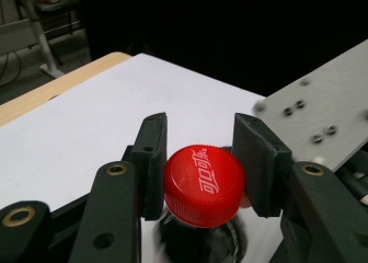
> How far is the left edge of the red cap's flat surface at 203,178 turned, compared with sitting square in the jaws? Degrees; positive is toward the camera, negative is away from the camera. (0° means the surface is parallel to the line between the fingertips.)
3
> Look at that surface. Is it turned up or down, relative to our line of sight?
up
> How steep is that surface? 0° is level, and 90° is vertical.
3 degrees
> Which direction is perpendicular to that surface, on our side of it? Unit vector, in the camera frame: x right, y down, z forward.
(0.06, -0.75, -0.66)
